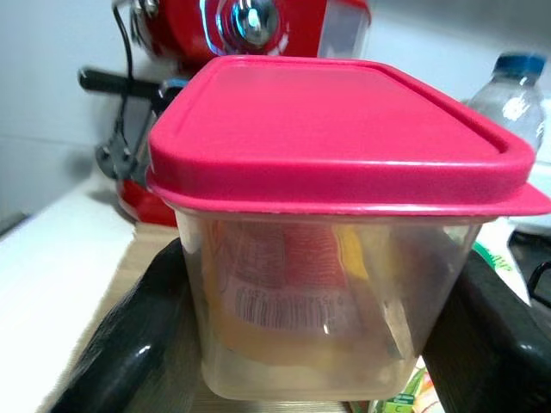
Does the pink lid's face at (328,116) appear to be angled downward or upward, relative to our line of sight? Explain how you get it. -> Normal (right, down, forward): x=0.04, y=-0.86, z=-0.52
Result: Up
